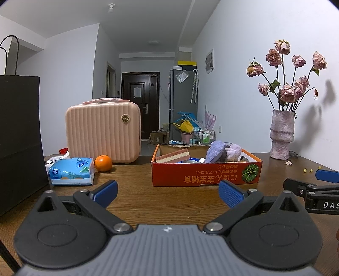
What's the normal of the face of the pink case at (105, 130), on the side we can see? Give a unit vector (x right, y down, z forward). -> [0.13, 0.17, -0.98]
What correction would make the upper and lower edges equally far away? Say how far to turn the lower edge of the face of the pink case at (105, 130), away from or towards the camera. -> turn it 8° towards the camera
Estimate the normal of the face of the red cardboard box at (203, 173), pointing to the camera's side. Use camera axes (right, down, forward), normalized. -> [-0.01, 0.21, -0.98]
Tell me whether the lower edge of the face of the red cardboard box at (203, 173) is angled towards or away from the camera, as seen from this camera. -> away from the camera
